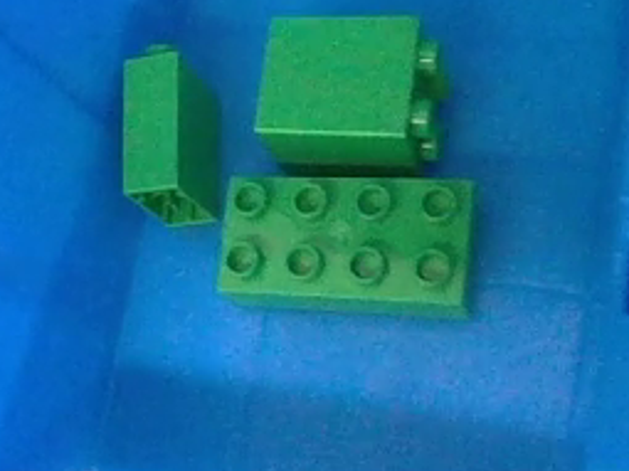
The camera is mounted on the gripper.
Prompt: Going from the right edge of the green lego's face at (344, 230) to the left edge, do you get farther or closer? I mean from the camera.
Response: Farther.

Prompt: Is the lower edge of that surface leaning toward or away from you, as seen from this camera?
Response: Toward.

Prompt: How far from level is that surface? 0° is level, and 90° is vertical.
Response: 1 deg.

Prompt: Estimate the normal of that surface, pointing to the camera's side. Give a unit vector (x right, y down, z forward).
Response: [-0.24, -0.24, -0.94]

